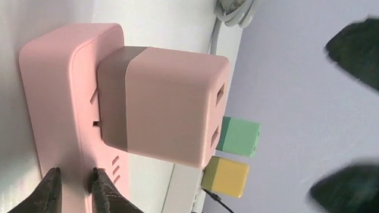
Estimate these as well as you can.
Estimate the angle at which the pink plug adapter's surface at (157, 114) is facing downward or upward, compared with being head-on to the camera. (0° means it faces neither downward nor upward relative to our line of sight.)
26 degrees down

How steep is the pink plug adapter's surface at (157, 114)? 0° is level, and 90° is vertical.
85 degrees

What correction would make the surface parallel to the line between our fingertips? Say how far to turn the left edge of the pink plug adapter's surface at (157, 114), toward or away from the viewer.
Turn it 28 degrees toward the viewer

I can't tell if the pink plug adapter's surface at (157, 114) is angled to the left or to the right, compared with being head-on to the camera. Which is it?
Left

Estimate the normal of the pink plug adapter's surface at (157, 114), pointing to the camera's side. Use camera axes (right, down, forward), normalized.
[-0.21, 0.40, -0.89]

